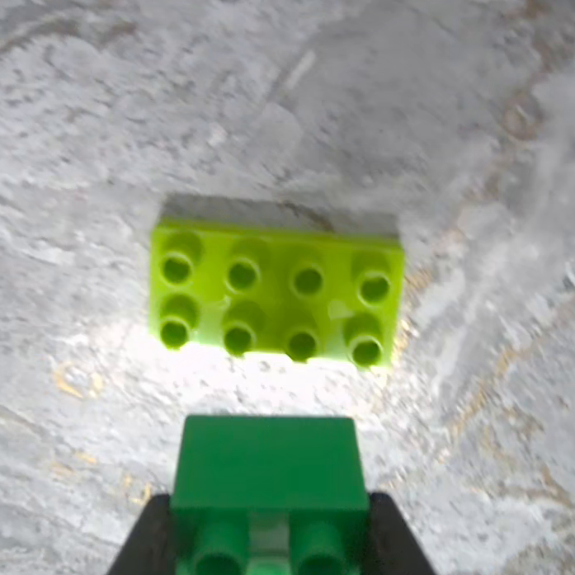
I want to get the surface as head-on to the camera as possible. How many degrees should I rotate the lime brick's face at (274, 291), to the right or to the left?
Turn it to the right by 2°
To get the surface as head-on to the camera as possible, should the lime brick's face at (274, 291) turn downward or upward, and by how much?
Turn it upward by 17°
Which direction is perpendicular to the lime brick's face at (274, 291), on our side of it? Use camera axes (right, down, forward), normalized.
[-0.01, 0.29, -0.96]
